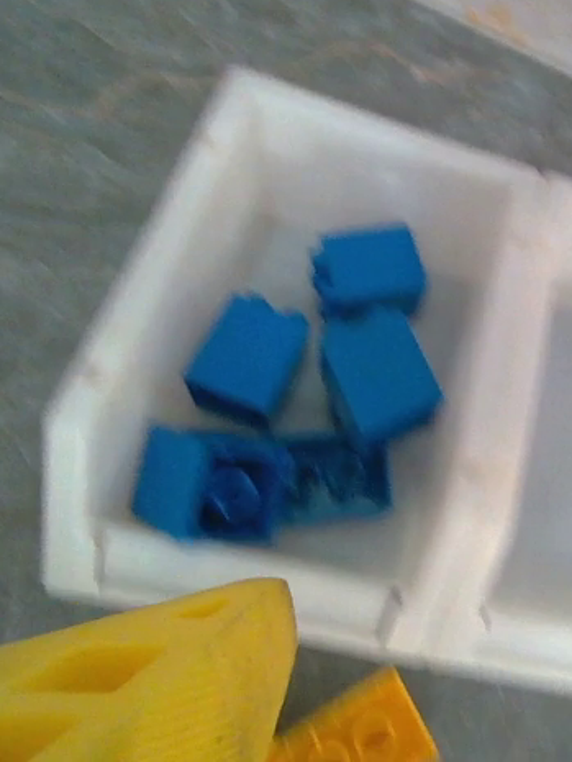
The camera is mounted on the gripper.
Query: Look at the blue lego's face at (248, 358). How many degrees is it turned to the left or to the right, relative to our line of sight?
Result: To the left by 3°.
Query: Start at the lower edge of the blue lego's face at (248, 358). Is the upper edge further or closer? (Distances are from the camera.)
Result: Further.
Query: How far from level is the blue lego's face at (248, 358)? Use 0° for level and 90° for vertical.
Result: 2°.
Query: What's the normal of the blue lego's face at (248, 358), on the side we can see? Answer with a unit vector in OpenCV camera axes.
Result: [-0.01, -0.41, -0.91]
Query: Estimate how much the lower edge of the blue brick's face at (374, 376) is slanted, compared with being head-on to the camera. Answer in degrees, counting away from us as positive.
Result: -23
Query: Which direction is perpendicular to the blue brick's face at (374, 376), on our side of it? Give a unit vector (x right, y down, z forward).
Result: [-0.06, -0.38, -0.92]
